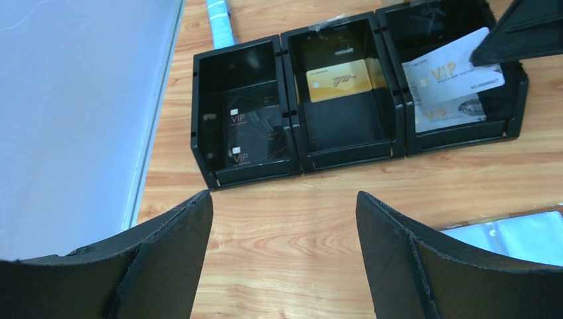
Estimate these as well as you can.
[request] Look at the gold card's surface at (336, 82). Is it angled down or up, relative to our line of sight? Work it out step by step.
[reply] Normal (right, down, forward): (-0.22, -0.30, -0.93)
Result: up
